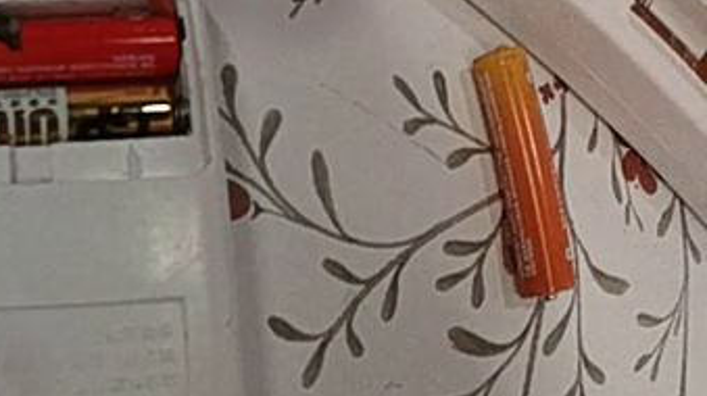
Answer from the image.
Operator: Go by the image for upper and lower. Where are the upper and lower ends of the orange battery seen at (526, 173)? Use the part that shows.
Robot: (493, 51) and (549, 297)
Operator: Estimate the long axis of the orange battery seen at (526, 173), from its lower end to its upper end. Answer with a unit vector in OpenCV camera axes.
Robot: [-0.19, -0.97, 0.14]
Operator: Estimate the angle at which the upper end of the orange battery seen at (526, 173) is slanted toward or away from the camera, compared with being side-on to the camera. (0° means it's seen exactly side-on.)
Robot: 7° away
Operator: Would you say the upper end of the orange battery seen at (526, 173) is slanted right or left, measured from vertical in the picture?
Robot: left
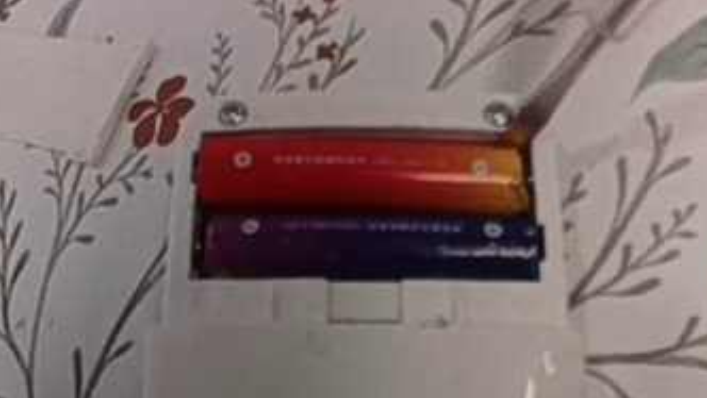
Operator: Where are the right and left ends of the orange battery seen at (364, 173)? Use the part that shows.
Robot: (530, 182) and (198, 173)
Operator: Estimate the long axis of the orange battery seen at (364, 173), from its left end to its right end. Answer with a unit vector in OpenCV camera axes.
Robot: [1.00, 0.02, -0.02]
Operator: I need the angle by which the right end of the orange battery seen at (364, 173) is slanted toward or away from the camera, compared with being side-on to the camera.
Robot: 0°
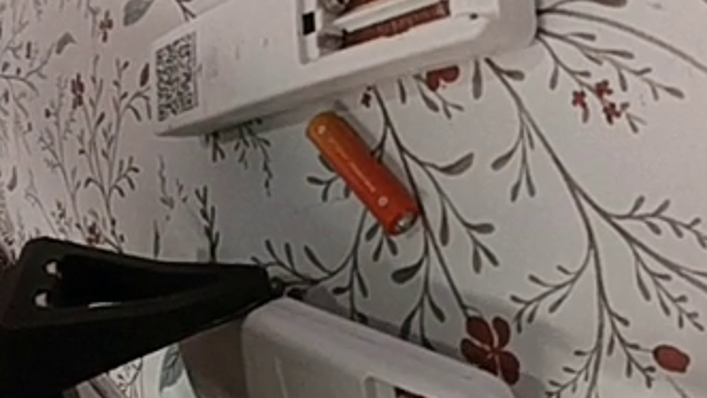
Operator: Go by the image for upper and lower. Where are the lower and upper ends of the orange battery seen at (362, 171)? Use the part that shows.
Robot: (411, 225) and (314, 117)
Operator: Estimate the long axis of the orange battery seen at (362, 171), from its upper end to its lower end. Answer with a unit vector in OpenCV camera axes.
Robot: [0.55, 0.64, -0.54]
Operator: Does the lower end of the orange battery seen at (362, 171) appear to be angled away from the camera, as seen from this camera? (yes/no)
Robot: no
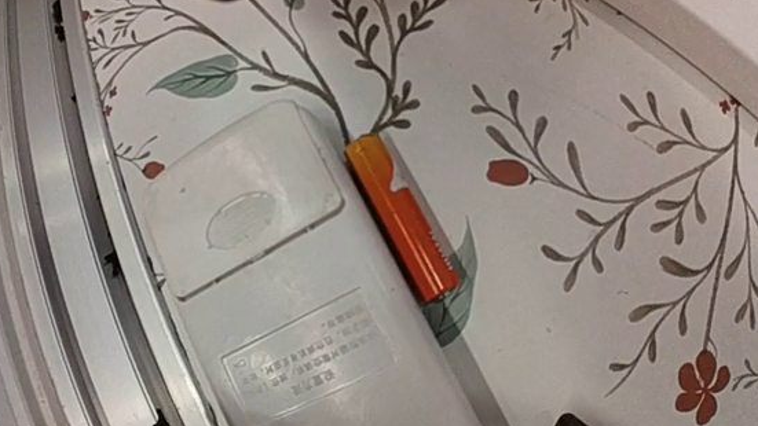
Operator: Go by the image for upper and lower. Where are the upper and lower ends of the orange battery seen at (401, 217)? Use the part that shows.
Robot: (360, 138) and (441, 296)
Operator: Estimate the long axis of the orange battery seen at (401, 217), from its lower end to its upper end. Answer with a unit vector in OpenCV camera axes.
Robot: [-0.44, -0.87, 0.24]
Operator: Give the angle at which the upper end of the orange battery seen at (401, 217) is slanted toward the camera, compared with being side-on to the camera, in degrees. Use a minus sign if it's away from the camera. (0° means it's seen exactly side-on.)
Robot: -12
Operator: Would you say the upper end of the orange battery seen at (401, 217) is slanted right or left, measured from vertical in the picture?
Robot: left
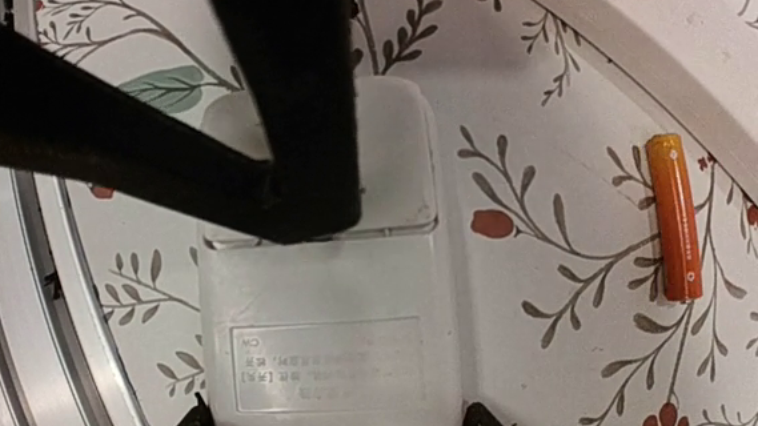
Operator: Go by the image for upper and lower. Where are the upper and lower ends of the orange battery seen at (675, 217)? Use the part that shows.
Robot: (661, 135) and (683, 301)
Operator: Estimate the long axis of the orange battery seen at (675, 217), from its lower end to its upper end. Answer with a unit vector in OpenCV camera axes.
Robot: [-0.05, -0.99, 0.16]
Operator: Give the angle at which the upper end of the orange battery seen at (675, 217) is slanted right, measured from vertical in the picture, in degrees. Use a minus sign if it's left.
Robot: -7
